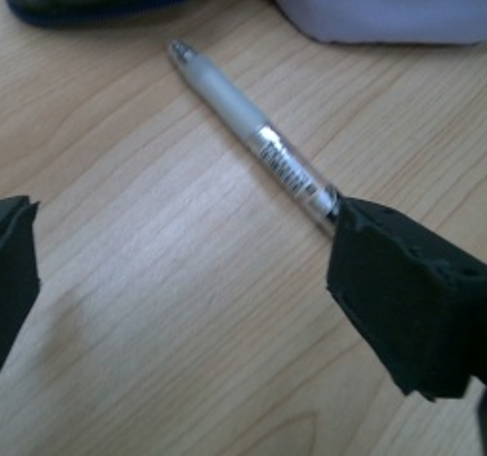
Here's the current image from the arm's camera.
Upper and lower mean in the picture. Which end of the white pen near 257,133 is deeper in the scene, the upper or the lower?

Upper.

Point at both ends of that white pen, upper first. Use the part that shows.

171,42 and 343,224

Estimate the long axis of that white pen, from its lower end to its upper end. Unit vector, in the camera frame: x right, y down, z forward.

x=-0.62, y=-0.76, z=0.22

